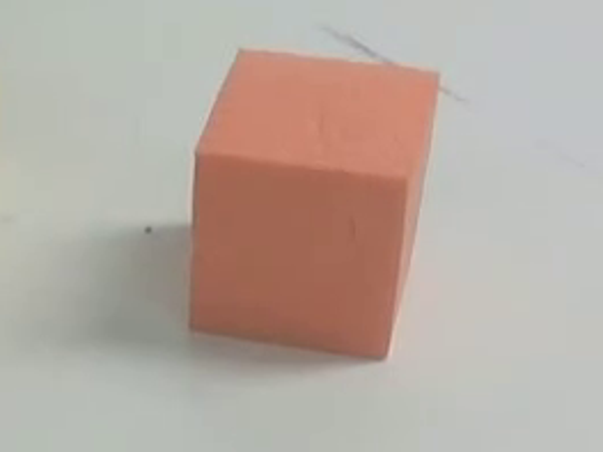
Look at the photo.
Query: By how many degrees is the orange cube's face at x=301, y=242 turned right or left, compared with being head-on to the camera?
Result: left by 11°
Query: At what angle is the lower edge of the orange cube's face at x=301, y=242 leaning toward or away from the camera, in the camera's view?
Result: away from the camera by 35°
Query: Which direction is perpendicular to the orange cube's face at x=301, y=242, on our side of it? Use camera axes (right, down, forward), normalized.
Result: [-0.15, 0.57, -0.81]
